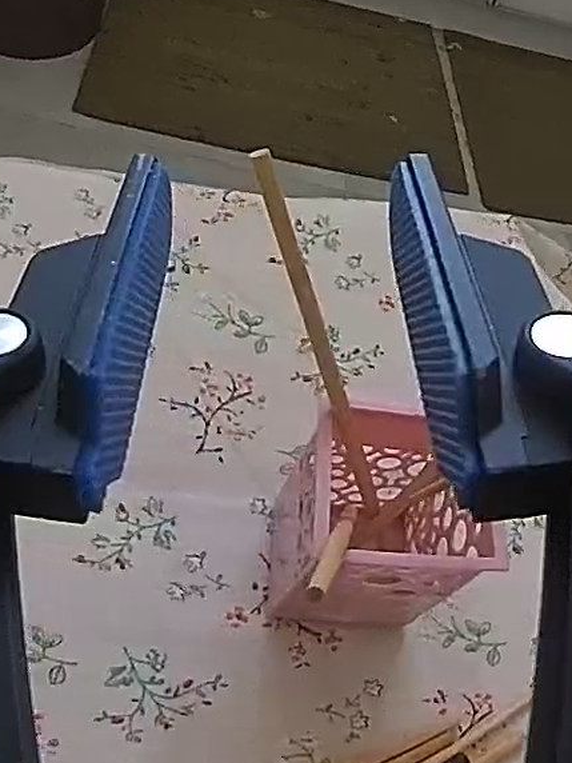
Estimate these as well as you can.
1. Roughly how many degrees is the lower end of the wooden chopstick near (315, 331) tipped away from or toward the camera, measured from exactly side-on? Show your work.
Ends: lower (372, 510); upper (260, 149)
Axis, upper to lower (right, down, forward): [0.26, 0.82, 0.51]
Result: 30° away
